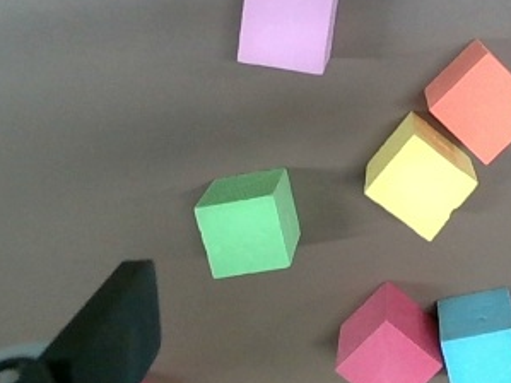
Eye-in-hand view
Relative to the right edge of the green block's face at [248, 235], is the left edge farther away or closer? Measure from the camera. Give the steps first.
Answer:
Normal (right, down, forward): x=-0.19, y=0.40, z=-0.90
Result: farther away
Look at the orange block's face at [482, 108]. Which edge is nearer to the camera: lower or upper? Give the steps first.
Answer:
Normal (right, down, forward): x=-0.24, y=0.35, z=-0.90
Result: upper
